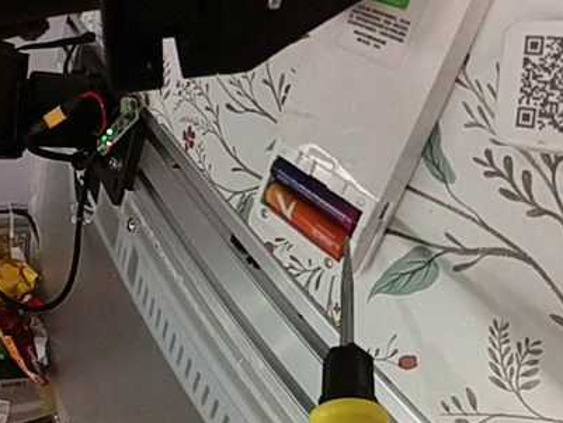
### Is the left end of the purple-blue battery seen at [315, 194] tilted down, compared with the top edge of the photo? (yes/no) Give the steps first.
Ends: left [272, 164]; right [358, 223]
Result: no

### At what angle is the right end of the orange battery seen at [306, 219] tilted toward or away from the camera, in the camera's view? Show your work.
Ends: right [347, 250]; left [266, 188]
Axis, left to right (right, down, forward): (0.63, 0.49, -0.60)
Result: 34 deg toward

